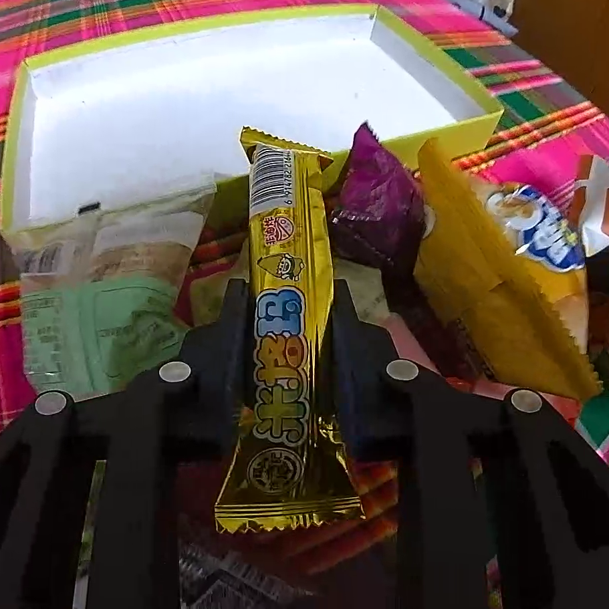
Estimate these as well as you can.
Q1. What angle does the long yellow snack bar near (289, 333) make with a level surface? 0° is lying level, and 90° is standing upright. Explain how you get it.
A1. Ends: upper (290, 128); lower (287, 534)
Axis, lower to upper (right, down, forward): [-0.01, -0.92, 0.38]
Up: [0.12, -0.45, -0.89]
Result: 4°

